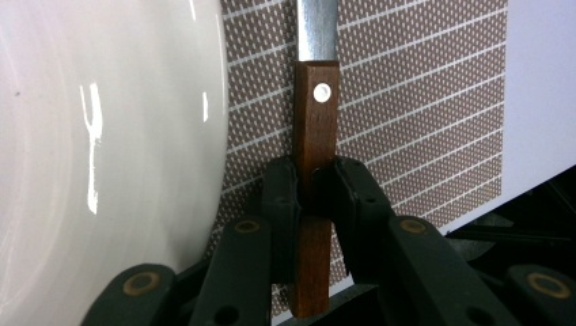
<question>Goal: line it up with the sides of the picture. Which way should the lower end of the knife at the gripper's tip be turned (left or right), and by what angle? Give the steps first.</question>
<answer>Ends: lower (310,318); upper (316,0)
Result: turn it right by 1°</answer>
